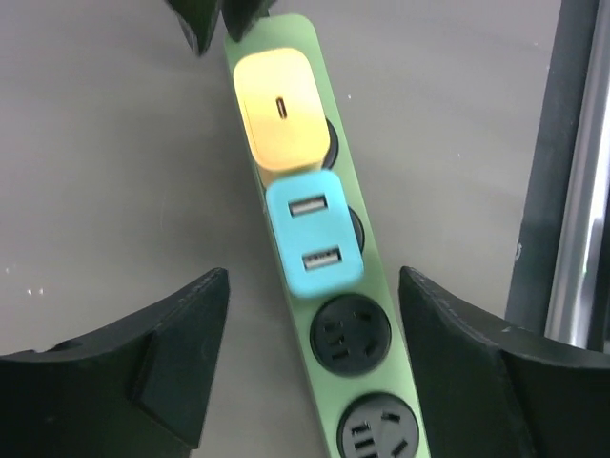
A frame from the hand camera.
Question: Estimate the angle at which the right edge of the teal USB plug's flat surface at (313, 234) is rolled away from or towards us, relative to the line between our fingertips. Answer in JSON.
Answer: {"direction": "away", "degrees": 7}

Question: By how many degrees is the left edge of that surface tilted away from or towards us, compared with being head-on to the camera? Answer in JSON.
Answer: {"direction": "towards", "degrees": 6}

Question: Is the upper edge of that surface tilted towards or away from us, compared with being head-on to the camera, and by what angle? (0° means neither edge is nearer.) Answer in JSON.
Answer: {"direction": "away", "degrees": 4}

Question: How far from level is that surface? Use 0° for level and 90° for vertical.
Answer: 2 deg

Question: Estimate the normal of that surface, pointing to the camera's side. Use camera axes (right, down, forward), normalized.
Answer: x=0.08, y=-0.09, z=-0.99

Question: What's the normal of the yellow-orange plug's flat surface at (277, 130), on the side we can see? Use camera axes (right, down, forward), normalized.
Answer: x=0.11, y=-0.13, z=-0.99

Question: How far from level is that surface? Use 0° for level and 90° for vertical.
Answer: 1 deg

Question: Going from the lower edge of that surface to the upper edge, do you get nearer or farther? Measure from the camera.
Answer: Farther

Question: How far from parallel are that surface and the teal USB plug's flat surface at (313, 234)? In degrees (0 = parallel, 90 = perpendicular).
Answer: 3 deg

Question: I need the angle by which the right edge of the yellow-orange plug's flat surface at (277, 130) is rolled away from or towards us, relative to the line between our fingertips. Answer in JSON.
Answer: {"direction": "away", "degrees": 8}

